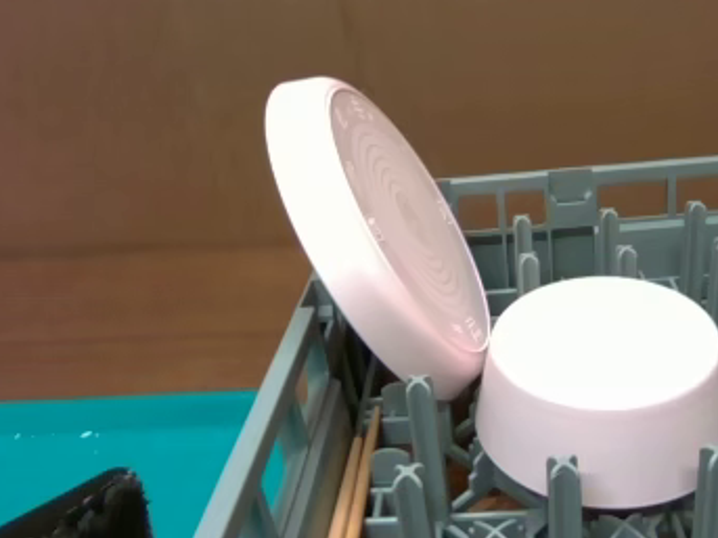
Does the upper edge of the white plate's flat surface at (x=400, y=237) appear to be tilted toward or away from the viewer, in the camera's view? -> away from the viewer
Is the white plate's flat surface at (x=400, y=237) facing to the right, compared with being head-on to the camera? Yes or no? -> yes
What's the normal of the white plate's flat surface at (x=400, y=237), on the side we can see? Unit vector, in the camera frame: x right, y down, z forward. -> [0.82, -0.43, -0.38]
